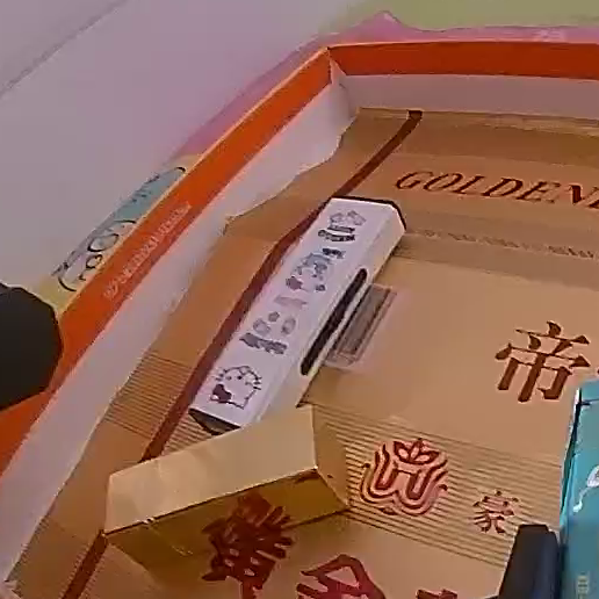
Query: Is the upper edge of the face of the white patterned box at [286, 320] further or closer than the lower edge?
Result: Further
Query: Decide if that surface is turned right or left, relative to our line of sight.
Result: Left
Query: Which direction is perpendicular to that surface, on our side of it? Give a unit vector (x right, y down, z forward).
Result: [-0.41, -0.63, -0.66]
